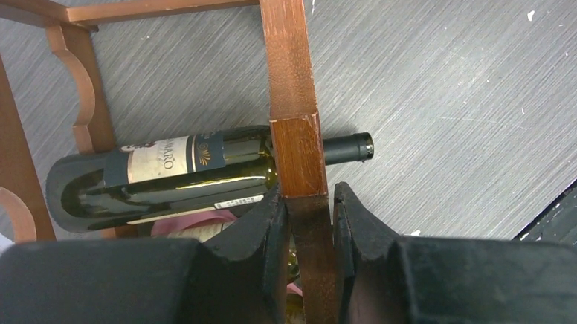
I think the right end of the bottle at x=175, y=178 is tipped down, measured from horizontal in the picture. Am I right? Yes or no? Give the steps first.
Ends: right x=275, y=158; left x=47, y=204
Result: no
